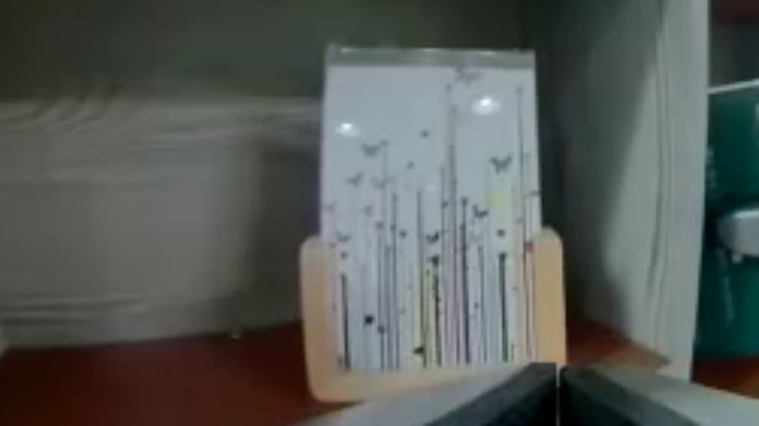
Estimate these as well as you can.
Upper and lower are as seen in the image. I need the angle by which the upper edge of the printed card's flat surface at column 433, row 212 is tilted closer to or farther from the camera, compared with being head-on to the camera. farther by 3°
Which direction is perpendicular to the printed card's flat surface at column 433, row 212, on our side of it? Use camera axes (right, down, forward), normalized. [-0.11, -0.05, -0.99]
